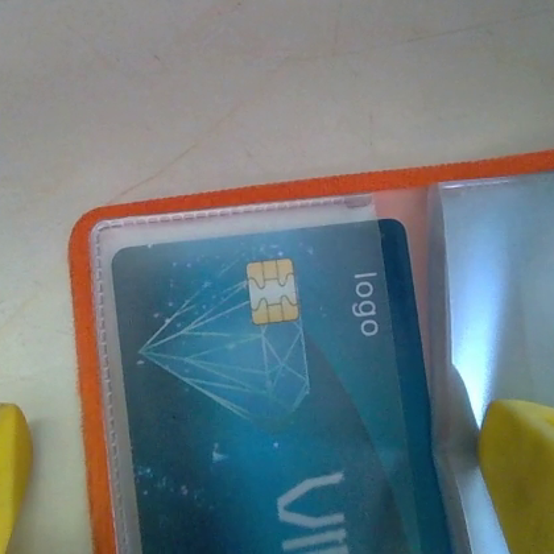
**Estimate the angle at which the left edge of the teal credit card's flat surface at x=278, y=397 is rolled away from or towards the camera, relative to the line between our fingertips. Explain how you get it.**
Normal (right, down, forward): (0.08, -0.05, -1.00)
Line between the fingertips: (1.00, -0.02, 0.05)
Result: 2° towards the camera

